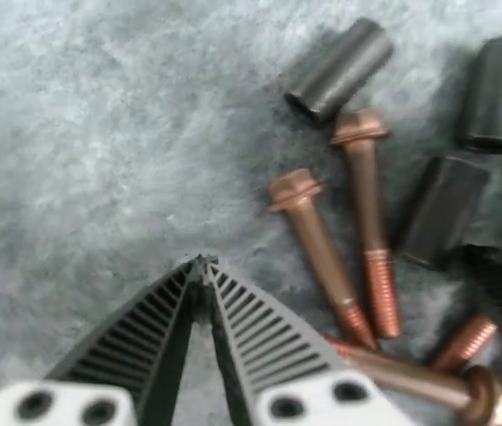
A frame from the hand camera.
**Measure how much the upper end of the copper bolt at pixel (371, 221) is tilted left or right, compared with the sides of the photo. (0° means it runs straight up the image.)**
9 degrees left

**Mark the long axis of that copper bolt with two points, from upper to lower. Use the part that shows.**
(354, 110) and (389, 337)

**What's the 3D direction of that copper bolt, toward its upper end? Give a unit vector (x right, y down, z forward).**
[-0.16, -0.99, -0.05]

